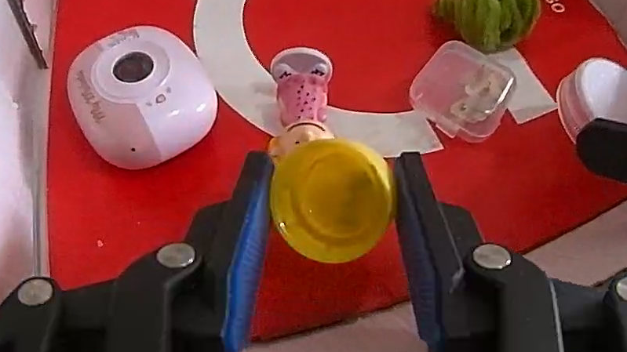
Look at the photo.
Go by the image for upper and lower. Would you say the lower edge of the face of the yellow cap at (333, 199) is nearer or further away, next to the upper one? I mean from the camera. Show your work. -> Normal (right, down, forward): x=-0.16, y=0.23, z=-0.96
Result: Further away
